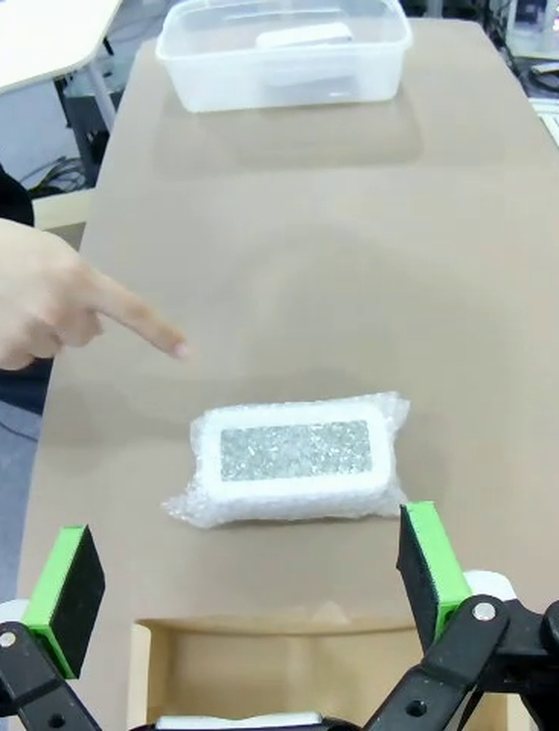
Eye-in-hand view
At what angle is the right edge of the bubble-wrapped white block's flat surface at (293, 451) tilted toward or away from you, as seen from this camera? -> 2° toward
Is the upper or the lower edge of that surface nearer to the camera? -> lower
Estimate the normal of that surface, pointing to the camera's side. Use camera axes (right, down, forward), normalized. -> [-0.06, -0.52, -0.85]
